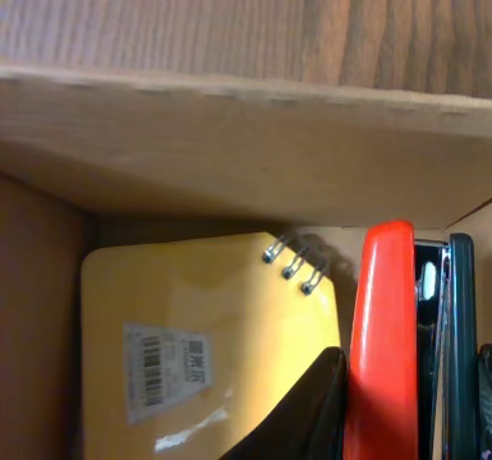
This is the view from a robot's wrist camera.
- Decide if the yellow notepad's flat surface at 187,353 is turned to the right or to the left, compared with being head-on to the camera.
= Left
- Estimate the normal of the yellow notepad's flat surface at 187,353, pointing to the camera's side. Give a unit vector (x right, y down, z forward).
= [-0.14, -0.17, -0.97]
